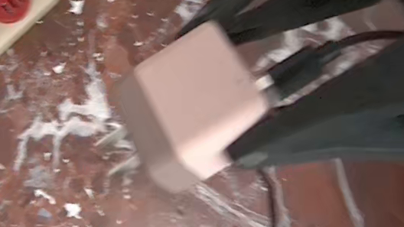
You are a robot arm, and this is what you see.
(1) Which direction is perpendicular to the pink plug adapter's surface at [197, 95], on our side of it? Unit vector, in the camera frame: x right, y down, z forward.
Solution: (-0.24, -0.37, -0.90)
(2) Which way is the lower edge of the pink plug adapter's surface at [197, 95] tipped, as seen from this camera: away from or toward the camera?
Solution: toward
